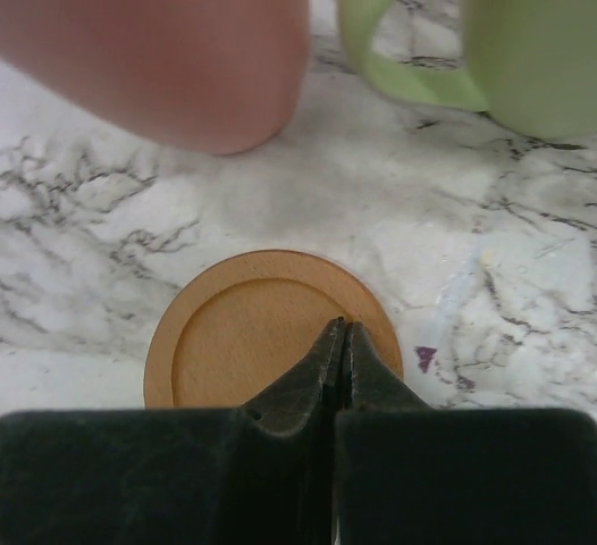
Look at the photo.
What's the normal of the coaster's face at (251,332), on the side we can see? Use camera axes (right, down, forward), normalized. x=-0.18, y=-0.02, z=-0.98
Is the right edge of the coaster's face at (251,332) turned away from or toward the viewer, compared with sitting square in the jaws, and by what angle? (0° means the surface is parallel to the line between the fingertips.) 1 degree toward
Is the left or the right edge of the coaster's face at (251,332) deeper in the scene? left
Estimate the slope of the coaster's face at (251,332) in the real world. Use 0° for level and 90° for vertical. 4 degrees
